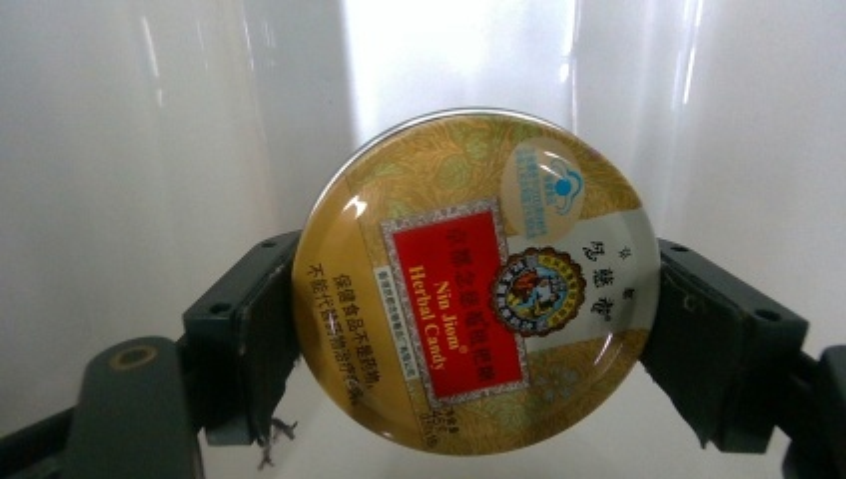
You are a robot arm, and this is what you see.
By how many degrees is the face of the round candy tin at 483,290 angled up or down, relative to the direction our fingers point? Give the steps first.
Normal (right, down, forward): (0.03, 0.25, -0.97)
Fingers: (-0.01, -0.31, 0.95)
Result: 3° up.

